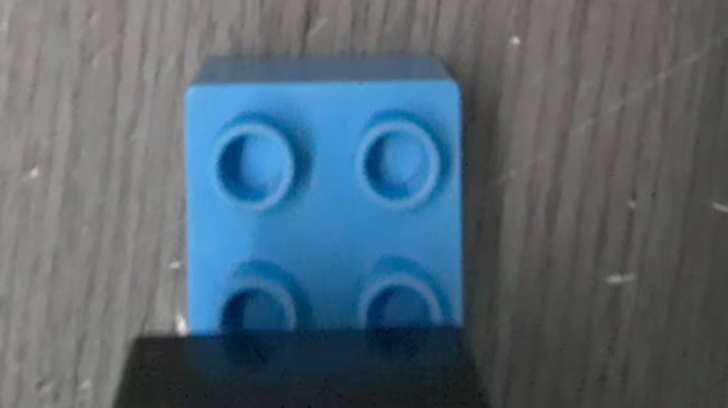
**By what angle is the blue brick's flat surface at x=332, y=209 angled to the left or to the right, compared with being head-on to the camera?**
to the right by 1°

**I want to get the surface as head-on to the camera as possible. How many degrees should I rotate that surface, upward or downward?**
turn it upward by 13°

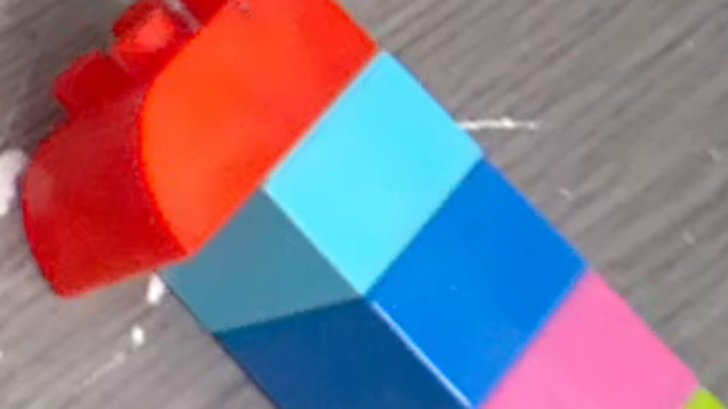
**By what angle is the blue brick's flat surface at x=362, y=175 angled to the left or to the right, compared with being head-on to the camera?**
to the right by 41°

